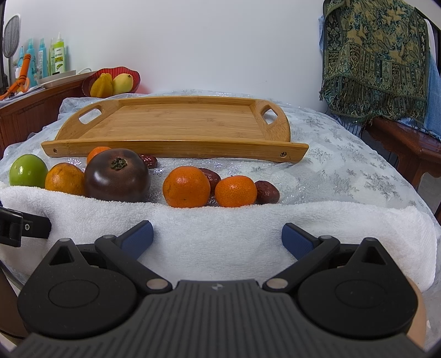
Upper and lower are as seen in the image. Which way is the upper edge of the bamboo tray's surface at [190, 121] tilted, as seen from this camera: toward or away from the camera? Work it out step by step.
Normal (right, down, forward): (0.03, -0.83, -0.55)
Result: away

